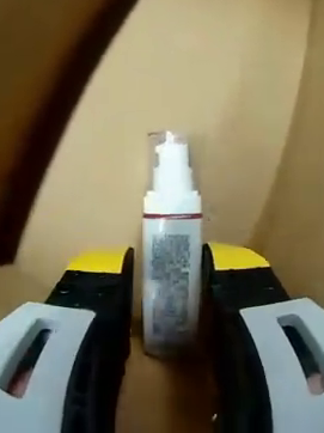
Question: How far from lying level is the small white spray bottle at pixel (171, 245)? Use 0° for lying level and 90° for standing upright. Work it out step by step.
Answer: Ends: upper (170, 132); lower (171, 356)
Axis, lower to upper (right, down, forward): [0.00, -0.99, 0.16]
Up: [0.01, 0.12, -0.99]
Result: 16 degrees.

